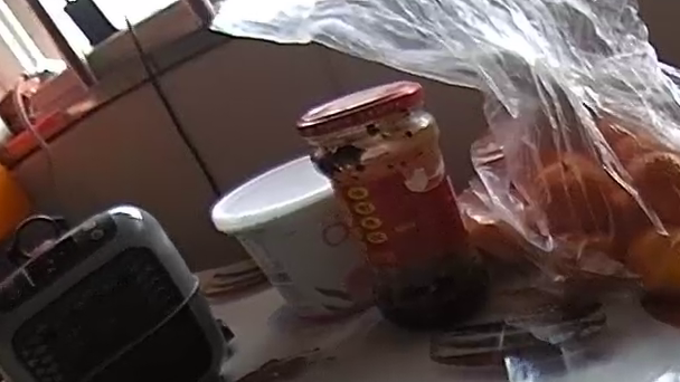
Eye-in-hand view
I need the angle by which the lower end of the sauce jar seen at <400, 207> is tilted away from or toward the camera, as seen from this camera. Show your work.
Ends: lower <438, 327>; upper <360, 91>
Axis, upper to lower (right, down, forward): (0.32, 0.92, 0.24)
Result: 17° away
